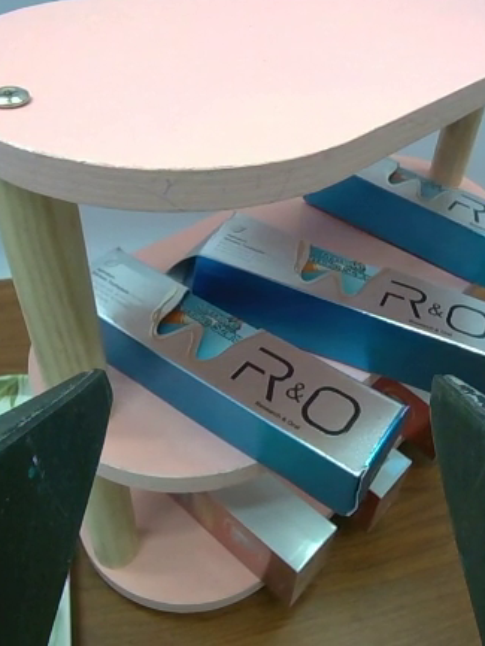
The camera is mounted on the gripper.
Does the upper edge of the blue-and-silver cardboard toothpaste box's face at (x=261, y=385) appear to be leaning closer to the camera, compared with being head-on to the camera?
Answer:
no
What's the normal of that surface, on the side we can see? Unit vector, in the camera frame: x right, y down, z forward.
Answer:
(0.05, -0.71, -0.71)
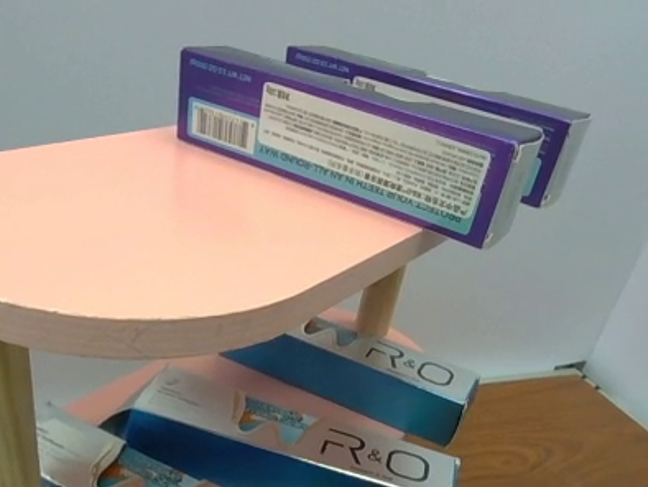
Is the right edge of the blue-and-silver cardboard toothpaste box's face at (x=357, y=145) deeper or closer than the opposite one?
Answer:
closer
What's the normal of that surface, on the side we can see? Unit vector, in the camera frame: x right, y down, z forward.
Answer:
(-0.51, 0.22, -0.83)
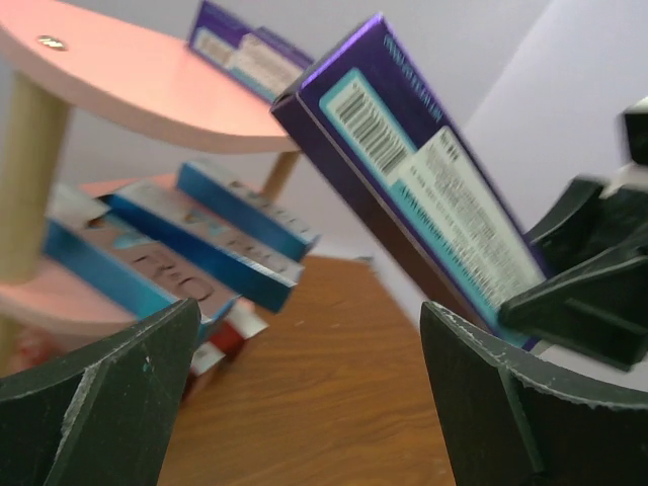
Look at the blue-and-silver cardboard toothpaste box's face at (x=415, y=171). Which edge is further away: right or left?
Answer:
the right edge
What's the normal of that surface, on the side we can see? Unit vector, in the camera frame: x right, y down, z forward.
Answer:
(0.35, 0.18, -0.92)
